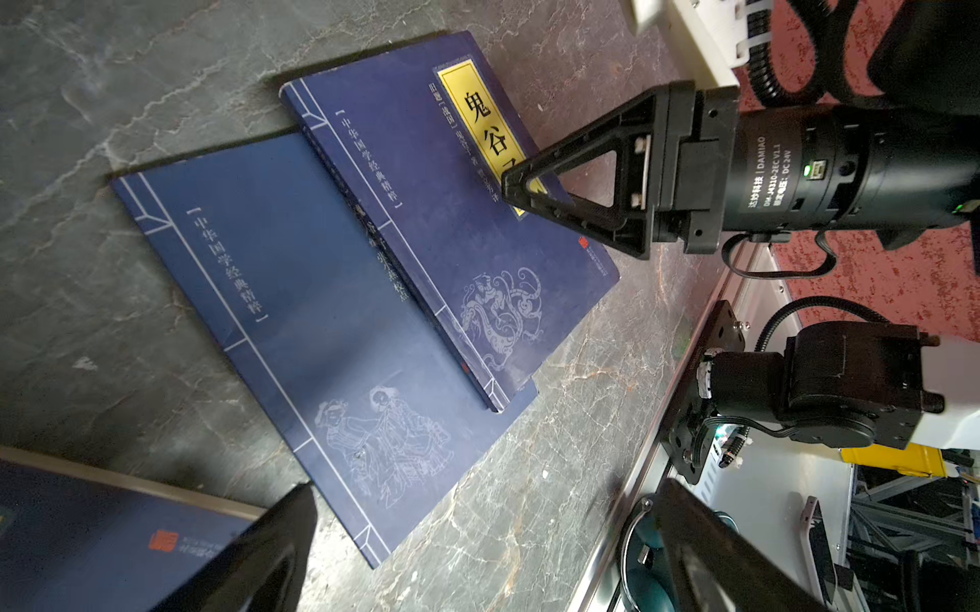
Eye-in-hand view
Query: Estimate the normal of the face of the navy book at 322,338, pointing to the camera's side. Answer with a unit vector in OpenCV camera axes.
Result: [0.57, -0.09, -0.81]
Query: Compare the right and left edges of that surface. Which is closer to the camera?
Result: Left.
